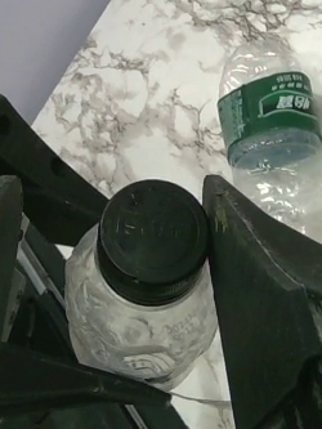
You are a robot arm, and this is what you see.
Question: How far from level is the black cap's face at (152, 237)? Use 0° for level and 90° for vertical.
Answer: 46°

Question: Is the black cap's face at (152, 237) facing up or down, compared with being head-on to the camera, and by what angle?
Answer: up by 17°

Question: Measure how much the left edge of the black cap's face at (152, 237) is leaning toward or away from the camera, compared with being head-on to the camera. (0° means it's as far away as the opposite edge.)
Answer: toward the camera by 5°

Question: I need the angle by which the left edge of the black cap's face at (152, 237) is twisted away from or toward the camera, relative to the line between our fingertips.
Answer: toward the camera by 3°

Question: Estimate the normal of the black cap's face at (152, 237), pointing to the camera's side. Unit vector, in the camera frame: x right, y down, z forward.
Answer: x=0.09, y=-0.33, z=-0.94

